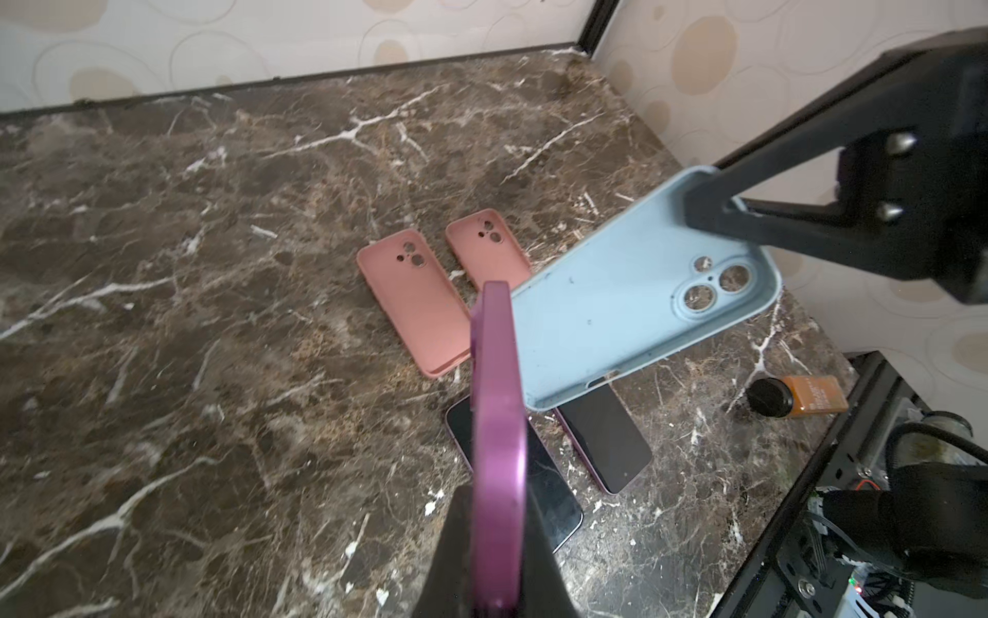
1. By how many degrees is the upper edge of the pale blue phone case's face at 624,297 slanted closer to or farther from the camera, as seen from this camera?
Closer to the camera by 26 degrees
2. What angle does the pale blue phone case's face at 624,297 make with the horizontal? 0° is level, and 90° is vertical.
60 degrees
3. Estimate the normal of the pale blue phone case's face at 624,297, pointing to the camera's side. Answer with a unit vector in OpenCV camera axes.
(-0.19, 0.47, -0.86)
